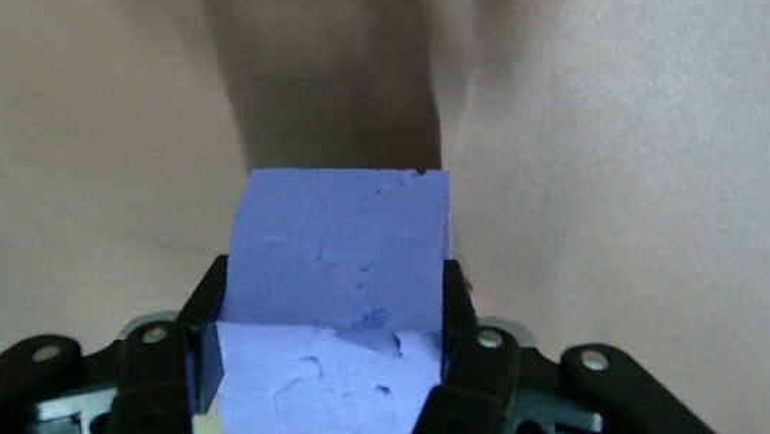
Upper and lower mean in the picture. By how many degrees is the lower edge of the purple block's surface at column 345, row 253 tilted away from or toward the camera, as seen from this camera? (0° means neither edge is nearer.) toward by 41 deg
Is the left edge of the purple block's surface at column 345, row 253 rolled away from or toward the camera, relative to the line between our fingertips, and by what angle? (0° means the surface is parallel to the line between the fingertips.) away by 3 deg
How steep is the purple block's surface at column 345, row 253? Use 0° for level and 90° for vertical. 84 deg
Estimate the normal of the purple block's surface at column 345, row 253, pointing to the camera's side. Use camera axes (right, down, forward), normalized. (-0.05, -0.70, -0.71)
